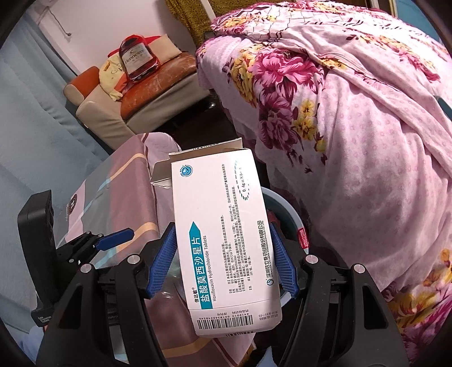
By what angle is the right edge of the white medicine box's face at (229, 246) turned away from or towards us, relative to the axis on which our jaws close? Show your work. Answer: Normal (right, down, forward): (-0.03, -0.39, -0.92)
Line between the fingertips: (1.00, 0.00, 0.02)
Result: 3° towards us
